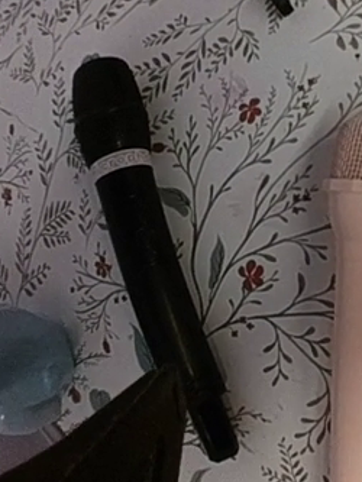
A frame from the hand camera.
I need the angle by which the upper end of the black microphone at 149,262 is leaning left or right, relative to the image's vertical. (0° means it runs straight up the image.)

Left by 19°

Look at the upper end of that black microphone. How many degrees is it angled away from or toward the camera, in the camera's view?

Away by 5°

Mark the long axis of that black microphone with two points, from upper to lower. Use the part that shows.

95,58 and 230,457

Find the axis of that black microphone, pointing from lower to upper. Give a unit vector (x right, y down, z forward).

[-0.32, -0.94, 0.10]

